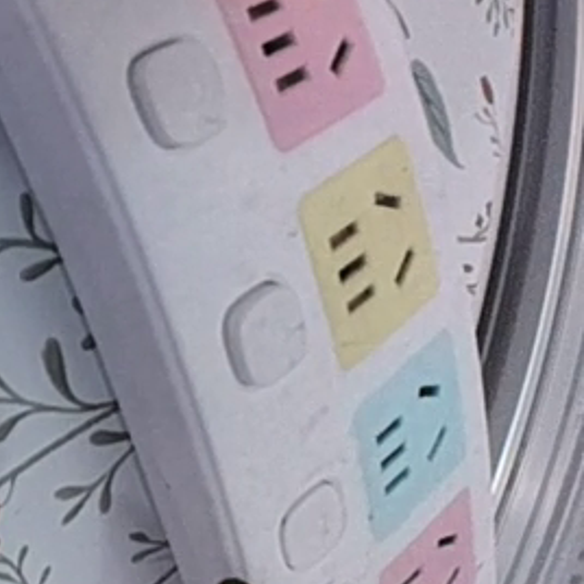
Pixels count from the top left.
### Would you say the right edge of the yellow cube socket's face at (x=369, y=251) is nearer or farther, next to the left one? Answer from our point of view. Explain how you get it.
Normal (right, down, forward): (0.69, 0.09, -0.72)
Result: farther

